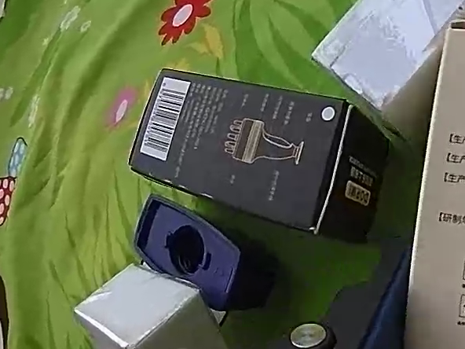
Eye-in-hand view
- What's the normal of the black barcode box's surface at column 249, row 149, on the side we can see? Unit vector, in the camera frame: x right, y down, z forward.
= [-0.58, -0.21, -0.79]
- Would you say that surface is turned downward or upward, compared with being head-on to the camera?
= Upward.
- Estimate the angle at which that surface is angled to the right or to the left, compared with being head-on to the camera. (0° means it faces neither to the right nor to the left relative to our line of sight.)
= 34° to the left.
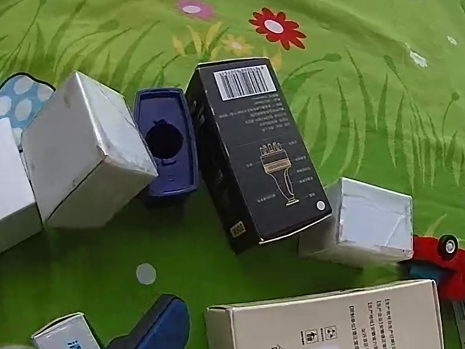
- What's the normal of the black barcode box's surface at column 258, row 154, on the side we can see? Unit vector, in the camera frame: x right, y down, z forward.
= [0.26, -0.31, -0.91]
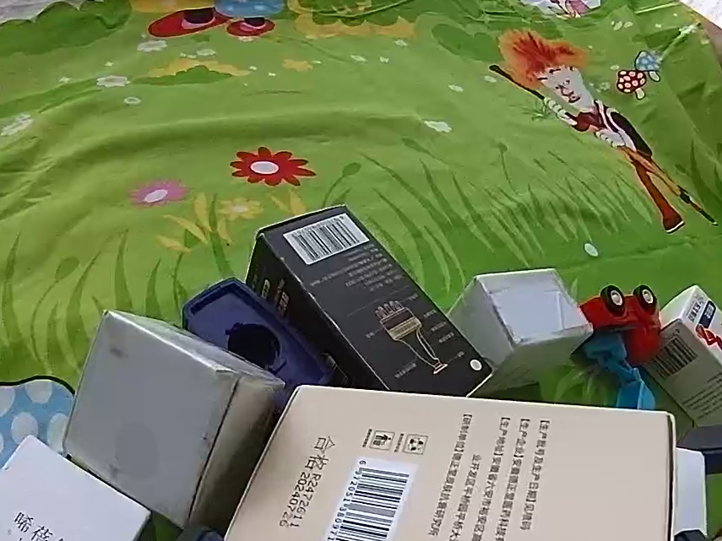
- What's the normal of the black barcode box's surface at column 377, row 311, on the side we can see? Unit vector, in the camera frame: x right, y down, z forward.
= [0.30, -0.63, -0.71]
